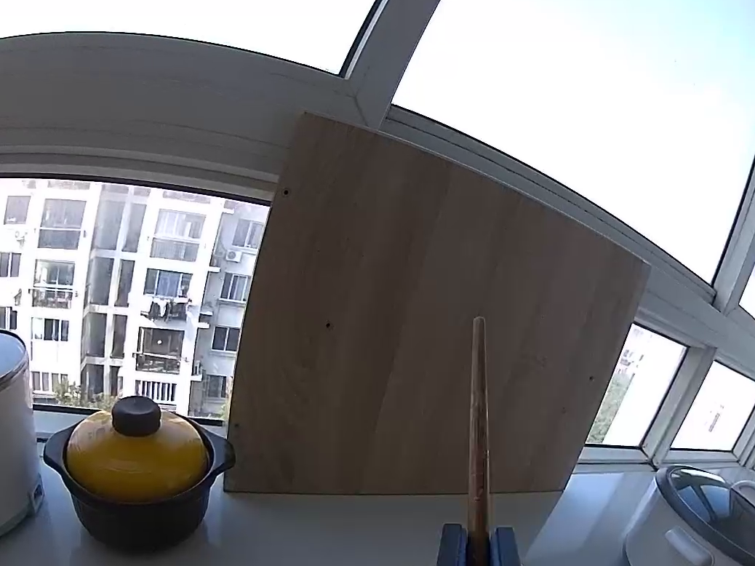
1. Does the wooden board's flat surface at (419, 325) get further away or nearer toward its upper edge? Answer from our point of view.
nearer
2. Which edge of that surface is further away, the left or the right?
the right edge
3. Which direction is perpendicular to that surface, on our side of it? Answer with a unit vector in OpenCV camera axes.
(0.33, 0.16, -0.93)
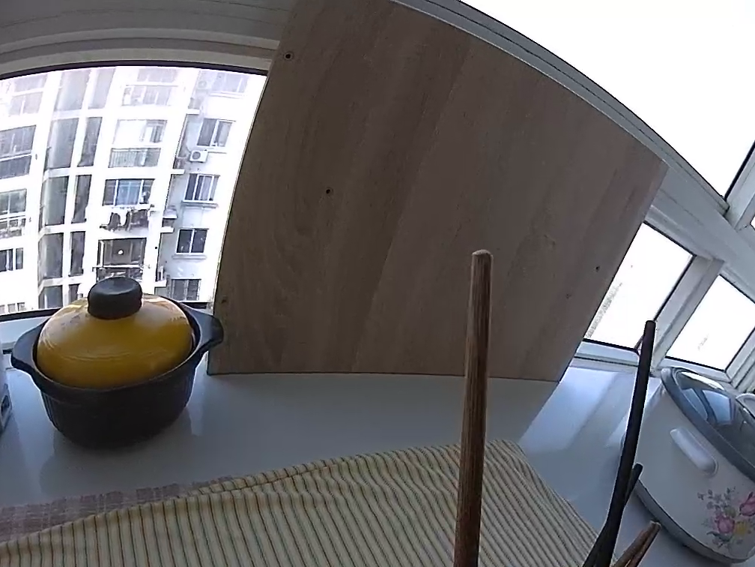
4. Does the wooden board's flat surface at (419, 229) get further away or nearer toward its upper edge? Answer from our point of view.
nearer
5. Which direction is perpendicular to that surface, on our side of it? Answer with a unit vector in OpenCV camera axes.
(0.38, 0.37, -0.85)
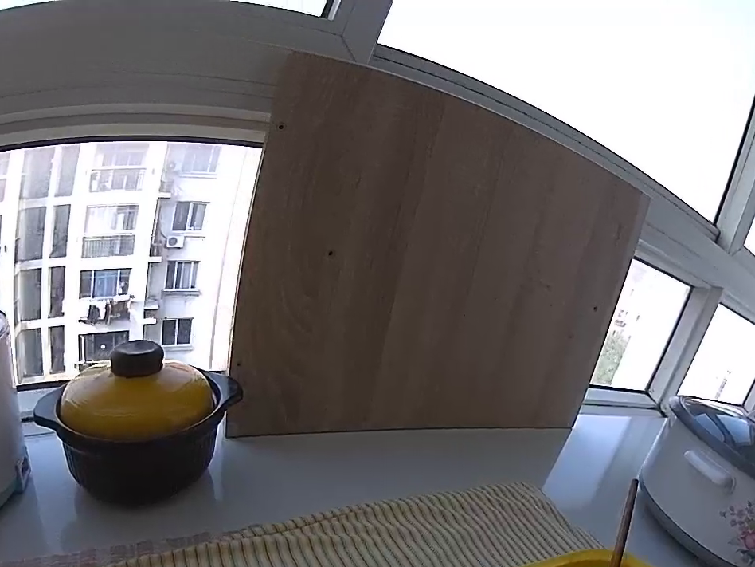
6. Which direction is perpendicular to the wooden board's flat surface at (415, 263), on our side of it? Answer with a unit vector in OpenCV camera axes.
(0.41, 0.20, -0.89)
